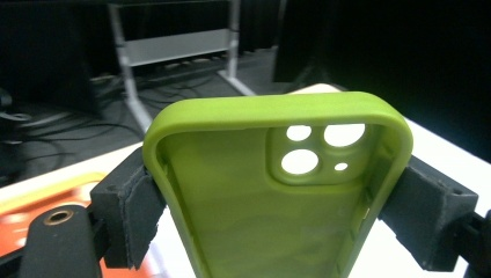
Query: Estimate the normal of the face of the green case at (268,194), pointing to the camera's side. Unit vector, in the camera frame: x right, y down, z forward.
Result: [0.01, 0.54, -0.84]
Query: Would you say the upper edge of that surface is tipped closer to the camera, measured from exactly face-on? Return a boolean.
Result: true
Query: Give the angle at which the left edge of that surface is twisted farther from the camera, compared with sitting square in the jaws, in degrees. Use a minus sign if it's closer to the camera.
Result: -1
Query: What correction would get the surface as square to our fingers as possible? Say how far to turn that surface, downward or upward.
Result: turn it 15° up
